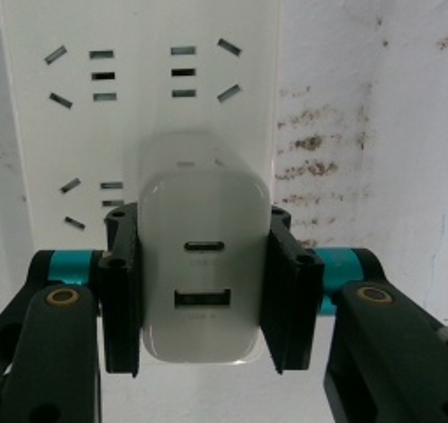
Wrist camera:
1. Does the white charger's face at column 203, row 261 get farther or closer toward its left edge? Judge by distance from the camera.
closer
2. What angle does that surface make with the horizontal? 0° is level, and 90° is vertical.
3°
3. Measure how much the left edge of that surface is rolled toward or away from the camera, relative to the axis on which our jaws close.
toward by 2°
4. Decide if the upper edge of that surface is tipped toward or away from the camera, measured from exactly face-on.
toward
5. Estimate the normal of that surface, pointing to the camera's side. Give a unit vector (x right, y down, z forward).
[0.20, 0.30, -0.93]
